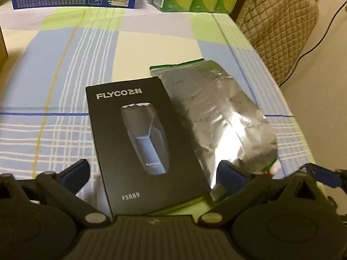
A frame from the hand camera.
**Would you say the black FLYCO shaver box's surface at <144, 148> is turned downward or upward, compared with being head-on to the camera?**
up

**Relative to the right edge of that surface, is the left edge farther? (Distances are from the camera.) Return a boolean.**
false

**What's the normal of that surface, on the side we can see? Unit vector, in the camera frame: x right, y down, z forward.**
[0.27, -0.51, -0.81]

